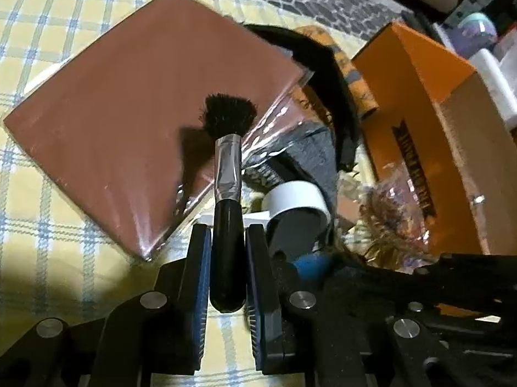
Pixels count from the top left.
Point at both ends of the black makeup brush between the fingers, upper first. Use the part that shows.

(229,94) and (226,312)

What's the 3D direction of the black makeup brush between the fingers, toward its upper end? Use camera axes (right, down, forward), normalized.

x=-0.05, y=-0.82, z=0.57

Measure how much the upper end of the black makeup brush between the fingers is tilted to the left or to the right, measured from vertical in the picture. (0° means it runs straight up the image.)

Right by 1 deg

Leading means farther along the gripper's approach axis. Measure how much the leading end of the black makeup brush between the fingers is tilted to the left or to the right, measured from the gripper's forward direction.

Right by 1 deg

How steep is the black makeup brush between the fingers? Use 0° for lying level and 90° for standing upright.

11 deg

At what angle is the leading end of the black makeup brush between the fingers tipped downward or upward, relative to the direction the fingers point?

Up by 32 deg

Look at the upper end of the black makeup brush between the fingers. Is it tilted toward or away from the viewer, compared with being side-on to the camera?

Away

